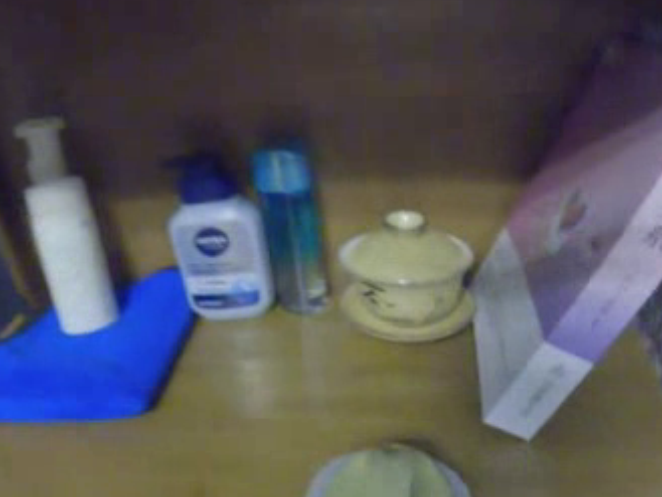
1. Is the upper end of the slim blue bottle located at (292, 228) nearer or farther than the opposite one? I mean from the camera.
nearer
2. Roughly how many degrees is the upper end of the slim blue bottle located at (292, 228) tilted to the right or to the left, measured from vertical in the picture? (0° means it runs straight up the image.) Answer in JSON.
{"direction": "left", "degrees": 10}
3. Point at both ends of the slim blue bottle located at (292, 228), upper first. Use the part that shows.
(276, 144) and (307, 313)
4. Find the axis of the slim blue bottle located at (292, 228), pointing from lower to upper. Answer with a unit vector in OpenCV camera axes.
(-0.09, -0.88, -0.47)
